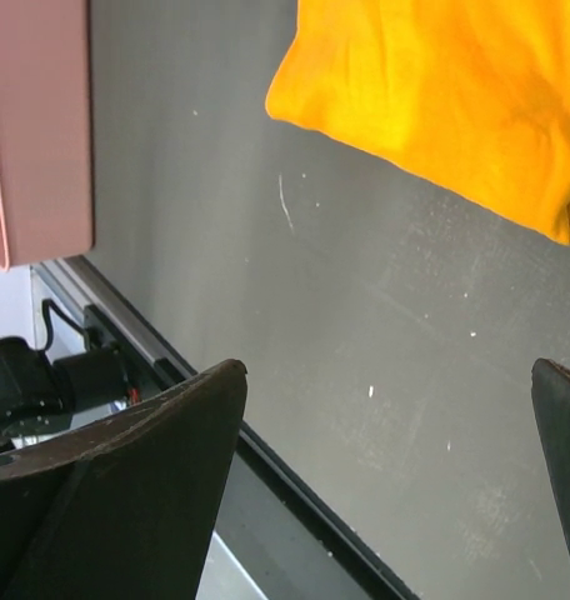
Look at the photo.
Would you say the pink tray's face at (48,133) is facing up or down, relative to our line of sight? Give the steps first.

Normal (right, down, forward): (0.71, 0.44, -0.55)
Result: Down

